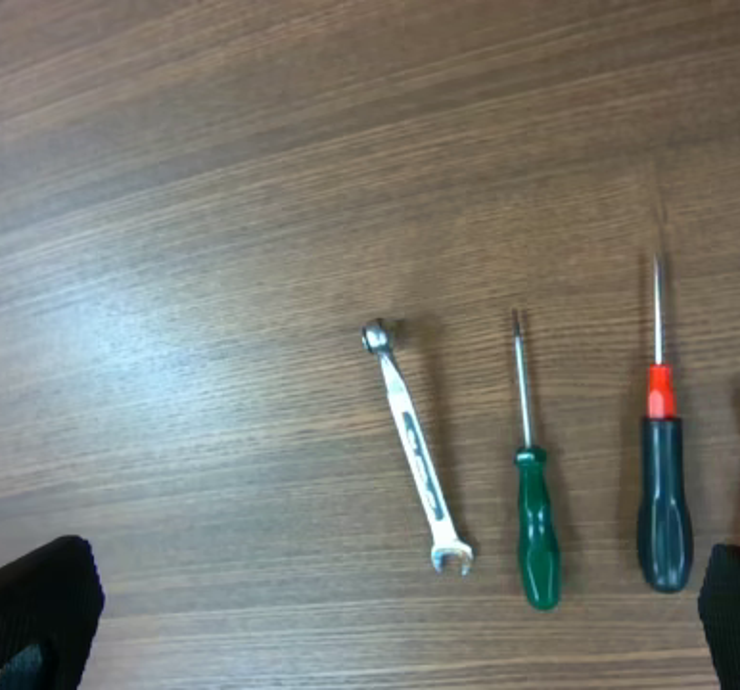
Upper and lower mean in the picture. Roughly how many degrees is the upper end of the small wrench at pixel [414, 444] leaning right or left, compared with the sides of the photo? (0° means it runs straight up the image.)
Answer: 18 degrees left
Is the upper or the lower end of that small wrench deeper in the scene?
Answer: lower
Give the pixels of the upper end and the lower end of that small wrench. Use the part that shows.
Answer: [373, 320] and [458, 577]
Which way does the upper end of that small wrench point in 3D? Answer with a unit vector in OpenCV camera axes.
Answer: x=-0.31, y=-0.94, z=-0.14
